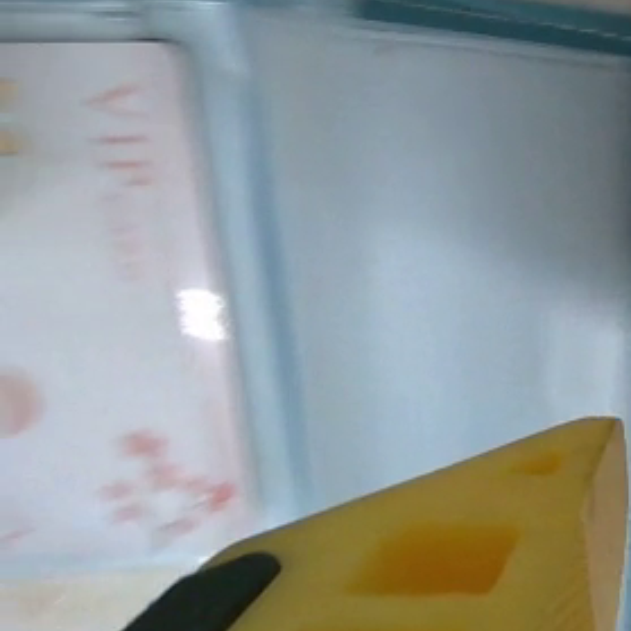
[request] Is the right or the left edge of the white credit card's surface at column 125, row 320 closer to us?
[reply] right
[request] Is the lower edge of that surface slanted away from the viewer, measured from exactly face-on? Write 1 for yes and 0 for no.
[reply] 1
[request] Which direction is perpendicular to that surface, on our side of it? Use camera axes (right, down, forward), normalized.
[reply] (-0.28, 0.49, -0.83)
